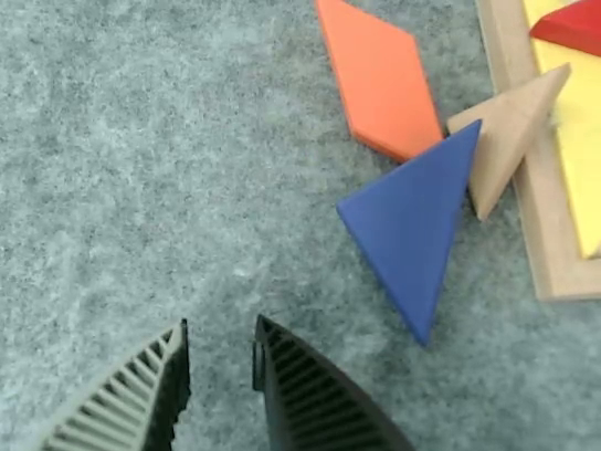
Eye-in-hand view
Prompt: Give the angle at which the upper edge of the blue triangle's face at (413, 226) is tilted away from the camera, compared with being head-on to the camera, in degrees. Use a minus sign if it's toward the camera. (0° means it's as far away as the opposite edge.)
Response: 8

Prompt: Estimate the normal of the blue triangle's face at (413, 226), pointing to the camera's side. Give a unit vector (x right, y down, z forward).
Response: [-0.07, -0.14, -0.99]

